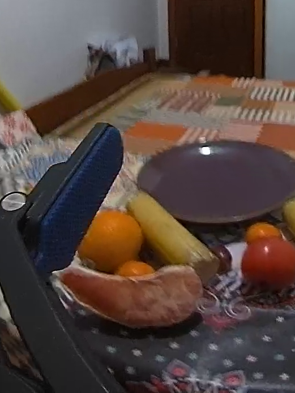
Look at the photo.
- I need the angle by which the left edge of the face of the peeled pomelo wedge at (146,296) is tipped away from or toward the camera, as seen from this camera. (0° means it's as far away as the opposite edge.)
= 4° away
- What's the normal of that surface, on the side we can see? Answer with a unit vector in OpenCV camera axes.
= [-0.05, -0.17, -0.98]
